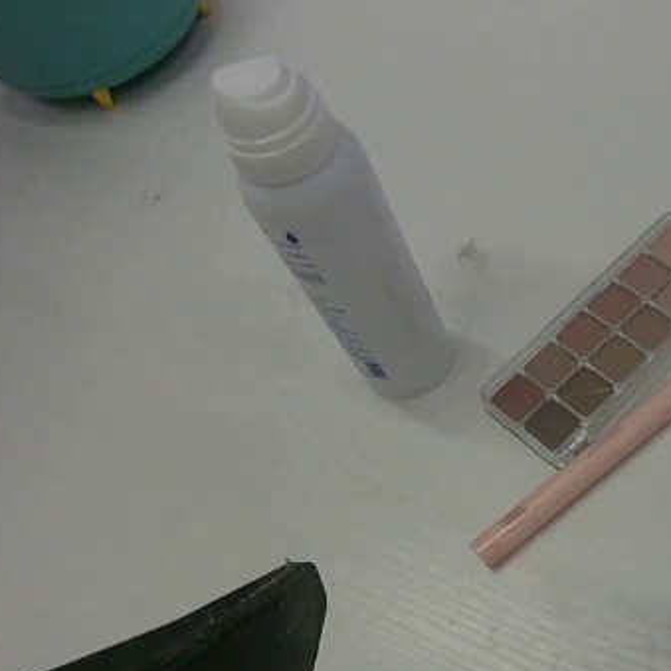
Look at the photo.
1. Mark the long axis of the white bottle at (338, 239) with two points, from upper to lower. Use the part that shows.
(244, 56) and (419, 396)
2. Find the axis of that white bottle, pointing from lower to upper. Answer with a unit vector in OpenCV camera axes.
x=-0.35, y=-0.60, z=-0.72
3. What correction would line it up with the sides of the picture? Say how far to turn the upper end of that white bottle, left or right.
Turn it 27 degrees right.
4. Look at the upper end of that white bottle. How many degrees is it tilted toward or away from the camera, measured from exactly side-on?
43 degrees toward.
